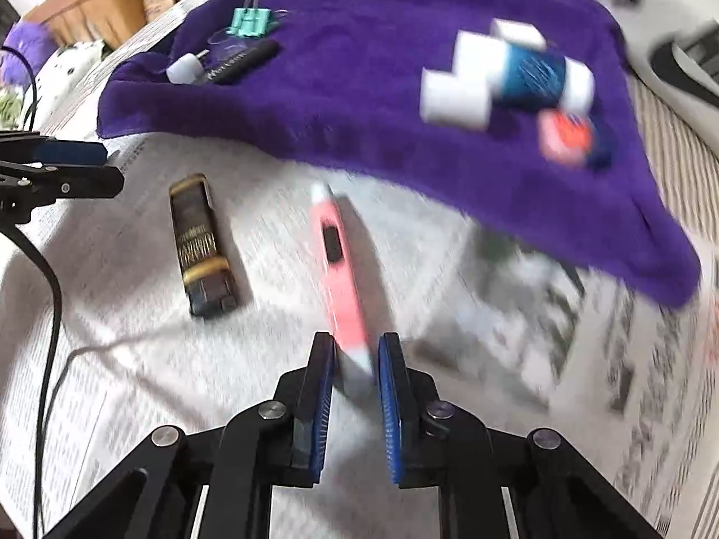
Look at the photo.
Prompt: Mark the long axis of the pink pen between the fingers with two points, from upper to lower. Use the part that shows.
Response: (319, 183) and (364, 394)

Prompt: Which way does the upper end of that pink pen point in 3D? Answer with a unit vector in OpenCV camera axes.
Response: [-0.21, -0.88, 0.42]

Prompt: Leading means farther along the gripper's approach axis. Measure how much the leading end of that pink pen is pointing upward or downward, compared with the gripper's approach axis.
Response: Up by 47°

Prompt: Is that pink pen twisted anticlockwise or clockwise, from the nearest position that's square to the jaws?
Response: Anticlockwise

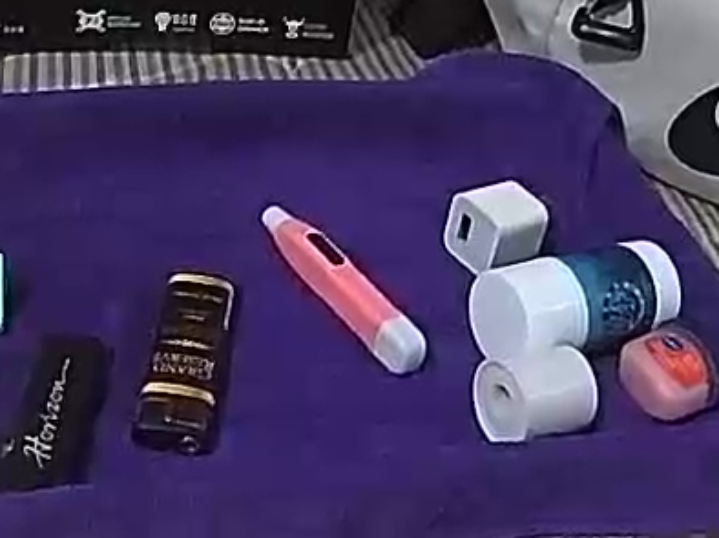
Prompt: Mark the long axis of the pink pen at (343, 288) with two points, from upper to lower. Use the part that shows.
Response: (265, 209) and (419, 368)

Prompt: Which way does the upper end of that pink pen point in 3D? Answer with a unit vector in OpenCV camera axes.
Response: [-0.58, -0.58, 0.57]

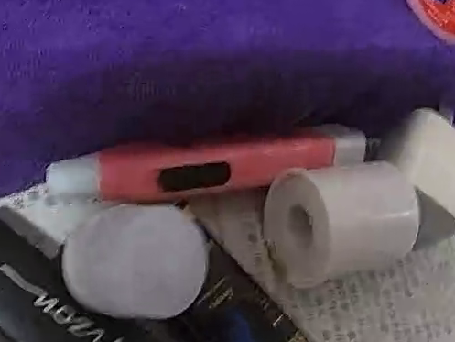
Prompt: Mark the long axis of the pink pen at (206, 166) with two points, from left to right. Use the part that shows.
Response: (46, 189) and (365, 143)

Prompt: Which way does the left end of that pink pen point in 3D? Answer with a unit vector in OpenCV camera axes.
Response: [-0.92, 0.13, -0.36]

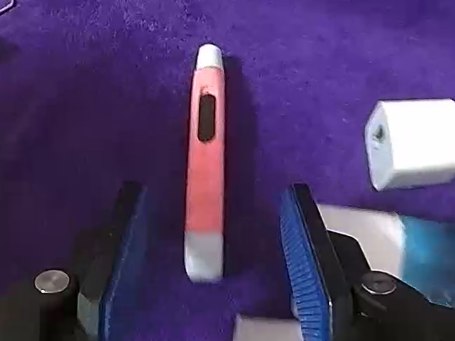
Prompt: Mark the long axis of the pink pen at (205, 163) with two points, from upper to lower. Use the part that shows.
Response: (209, 43) and (203, 282)

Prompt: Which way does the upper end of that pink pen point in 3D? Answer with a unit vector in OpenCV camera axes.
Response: [0.00, -0.94, 0.34]

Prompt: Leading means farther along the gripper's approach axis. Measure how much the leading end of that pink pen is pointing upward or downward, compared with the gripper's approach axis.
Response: Up by 44°

